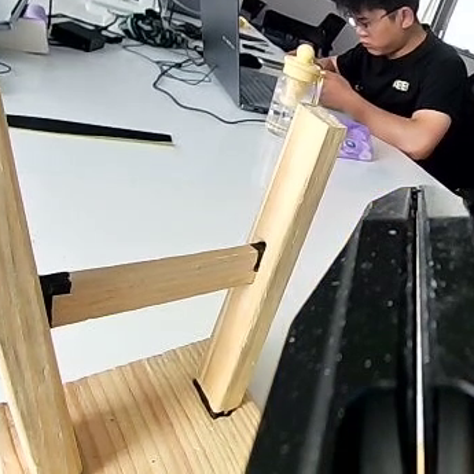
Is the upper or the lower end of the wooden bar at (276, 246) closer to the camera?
Upper

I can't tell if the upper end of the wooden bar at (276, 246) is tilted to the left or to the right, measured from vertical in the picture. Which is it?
Right

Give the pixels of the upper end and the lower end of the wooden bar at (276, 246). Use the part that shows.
(329, 111) and (211, 410)

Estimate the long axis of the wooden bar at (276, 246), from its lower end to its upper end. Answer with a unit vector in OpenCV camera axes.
[0.25, -0.81, -0.53]

